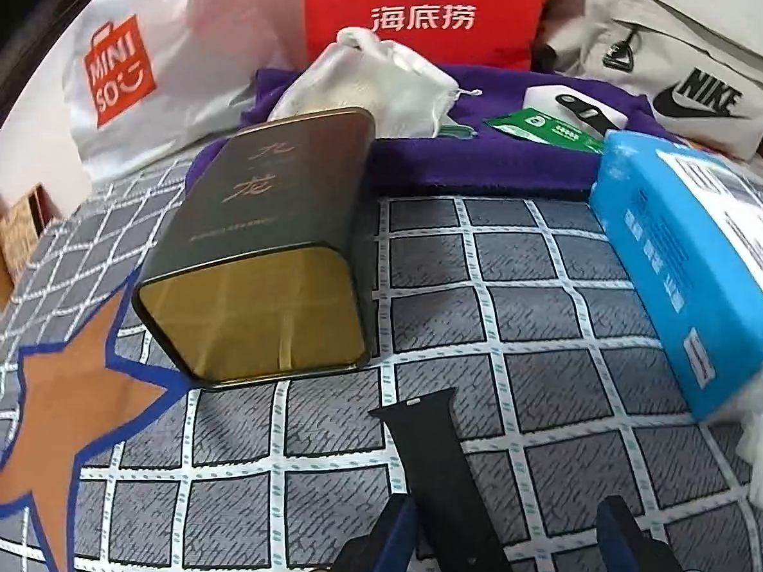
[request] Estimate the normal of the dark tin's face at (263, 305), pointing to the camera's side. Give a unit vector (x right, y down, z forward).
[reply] [0.01, 0.71, -0.71]
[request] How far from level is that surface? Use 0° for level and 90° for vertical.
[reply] 89 deg
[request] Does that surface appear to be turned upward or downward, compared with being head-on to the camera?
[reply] down
